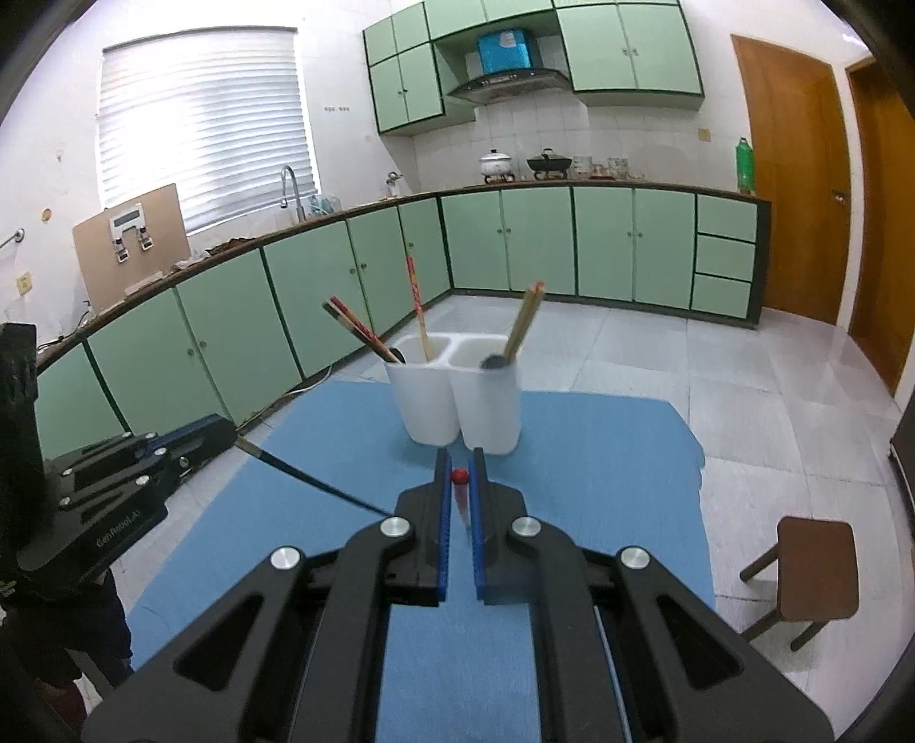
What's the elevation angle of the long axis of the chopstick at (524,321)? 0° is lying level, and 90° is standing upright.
62 deg
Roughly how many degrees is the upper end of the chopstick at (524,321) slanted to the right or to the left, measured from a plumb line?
22 deg to the right
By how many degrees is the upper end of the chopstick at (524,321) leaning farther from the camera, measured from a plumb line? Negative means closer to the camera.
-20
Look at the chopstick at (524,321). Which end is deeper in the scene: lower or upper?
the lower end
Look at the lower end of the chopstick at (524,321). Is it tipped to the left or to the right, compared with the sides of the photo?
to the left
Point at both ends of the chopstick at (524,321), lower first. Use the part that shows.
(506,361) and (541,281)
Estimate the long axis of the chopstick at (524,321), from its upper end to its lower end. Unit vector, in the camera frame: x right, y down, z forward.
[-0.18, 0.61, 0.77]
